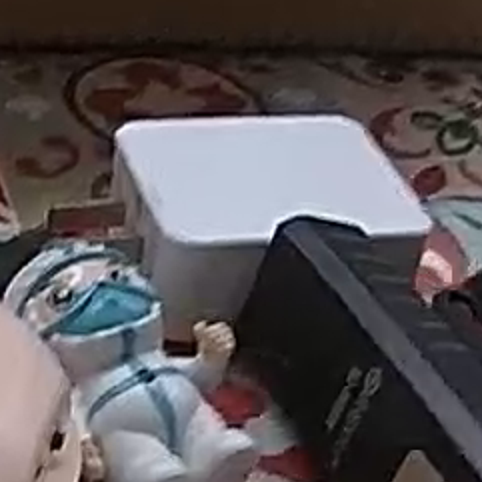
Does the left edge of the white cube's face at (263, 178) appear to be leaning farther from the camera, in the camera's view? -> no
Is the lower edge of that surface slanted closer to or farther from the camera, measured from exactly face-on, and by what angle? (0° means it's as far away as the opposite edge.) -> closer to the camera by 58°
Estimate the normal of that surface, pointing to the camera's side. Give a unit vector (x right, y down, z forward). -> x=0.15, y=-0.81, z=-0.57
